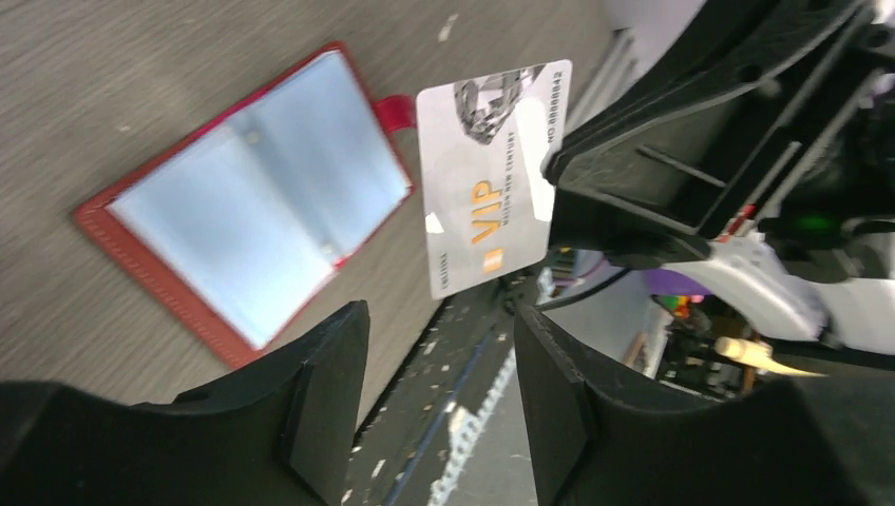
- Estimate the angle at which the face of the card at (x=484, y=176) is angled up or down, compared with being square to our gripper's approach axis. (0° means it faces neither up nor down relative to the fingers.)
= up by 14°
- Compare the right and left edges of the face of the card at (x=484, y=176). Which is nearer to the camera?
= left
